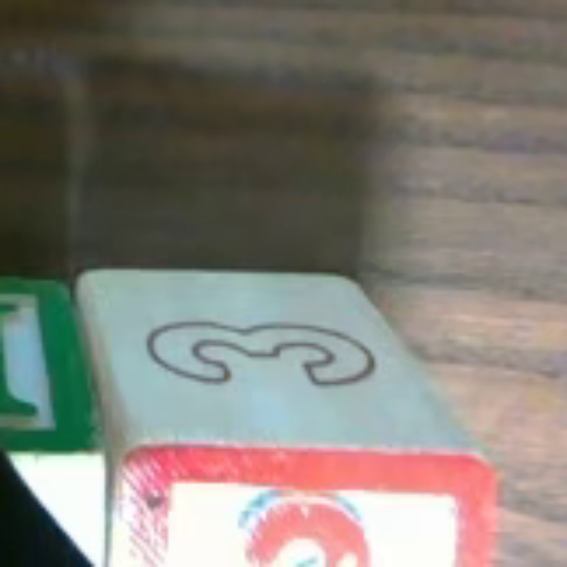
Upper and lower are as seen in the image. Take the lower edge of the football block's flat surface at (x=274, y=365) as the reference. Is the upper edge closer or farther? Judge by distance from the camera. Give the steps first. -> Normal (right, down, forward): (0.11, -0.90, -0.43)
Result: farther
